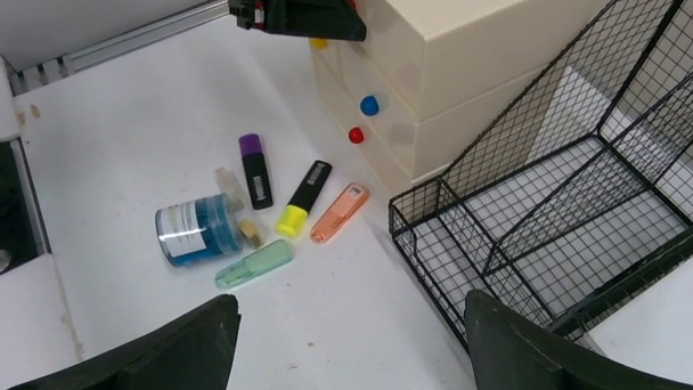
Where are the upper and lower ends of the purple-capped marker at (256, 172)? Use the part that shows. (248, 134) and (263, 208)
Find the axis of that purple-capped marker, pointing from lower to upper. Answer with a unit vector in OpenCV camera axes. x=-0.25, y=-0.82, z=0.52
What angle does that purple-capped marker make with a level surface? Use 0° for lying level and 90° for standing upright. 3°
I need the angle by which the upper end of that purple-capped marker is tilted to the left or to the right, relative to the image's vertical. left by 12°
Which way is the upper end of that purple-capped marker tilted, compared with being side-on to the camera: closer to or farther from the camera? farther
